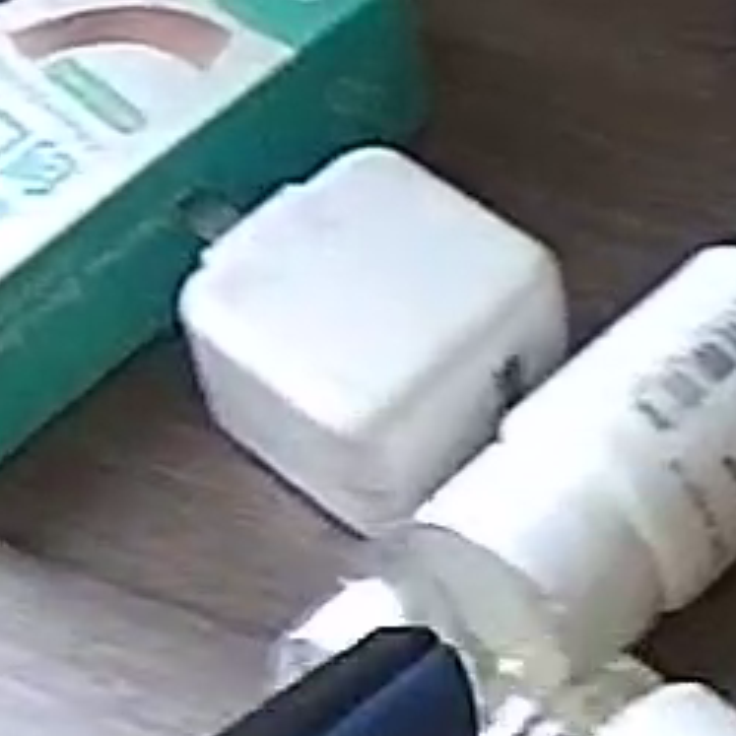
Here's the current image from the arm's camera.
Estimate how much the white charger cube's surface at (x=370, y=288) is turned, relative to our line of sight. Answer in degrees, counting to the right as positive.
-10
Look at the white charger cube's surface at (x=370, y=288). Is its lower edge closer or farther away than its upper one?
Closer.
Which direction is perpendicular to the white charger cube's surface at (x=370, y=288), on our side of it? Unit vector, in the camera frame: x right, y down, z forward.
(-0.14, -0.61, -0.78)
